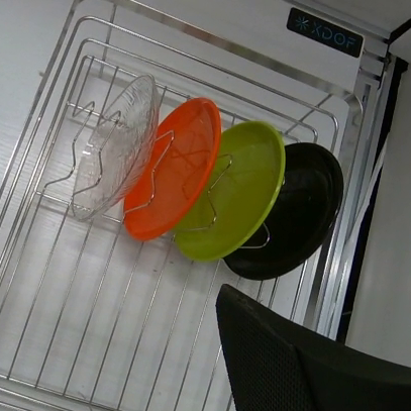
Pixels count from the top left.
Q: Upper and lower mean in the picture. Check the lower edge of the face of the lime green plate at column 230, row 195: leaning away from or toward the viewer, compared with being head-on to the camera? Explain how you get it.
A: Normal (right, down, forward): x=-0.64, y=-0.41, z=-0.65
Result: Toward the viewer.
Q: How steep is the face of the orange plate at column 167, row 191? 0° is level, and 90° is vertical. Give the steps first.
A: Normal (right, down, forward): x=-0.67, y=-0.47, z=-0.58
Up: x=0.34, y=-0.20, z=-0.92
Result: 66 degrees.
